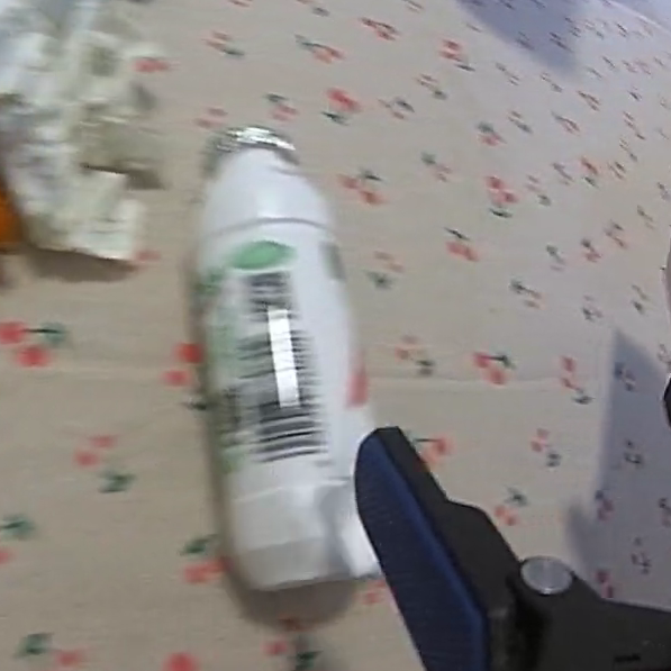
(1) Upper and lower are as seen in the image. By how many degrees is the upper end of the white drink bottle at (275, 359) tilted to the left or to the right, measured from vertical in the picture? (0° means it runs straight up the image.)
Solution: left by 4°
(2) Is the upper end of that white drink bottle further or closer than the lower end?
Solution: further
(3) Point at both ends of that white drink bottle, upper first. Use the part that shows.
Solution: (253, 127) and (288, 591)
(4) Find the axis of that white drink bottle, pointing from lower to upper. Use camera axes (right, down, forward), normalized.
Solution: (-0.11, -0.93, 0.36)
